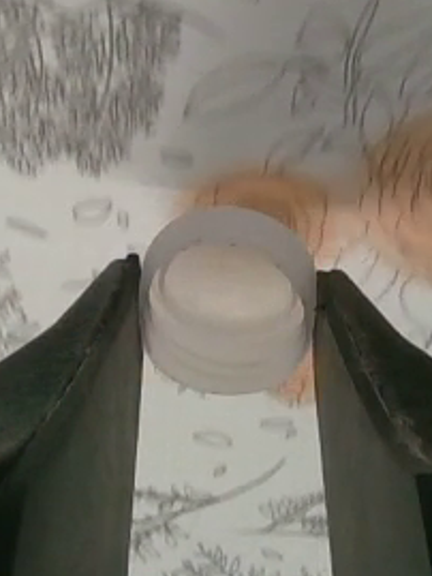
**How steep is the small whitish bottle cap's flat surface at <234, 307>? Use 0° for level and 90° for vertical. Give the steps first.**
Normal (right, down, forward): (-0.10, 0.61, -0.79)
Up: (-0.12, 0.61, -0.78)
Result: 2 degrees

